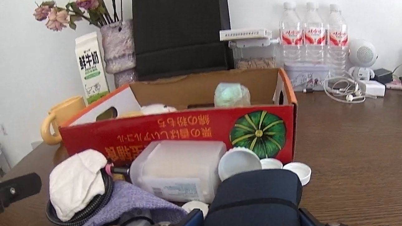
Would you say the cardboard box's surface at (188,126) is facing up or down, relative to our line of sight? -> Down.
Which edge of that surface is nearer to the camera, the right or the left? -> Right.
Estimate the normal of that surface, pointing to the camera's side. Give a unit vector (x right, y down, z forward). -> [-0.23, 0.39, -0.89]
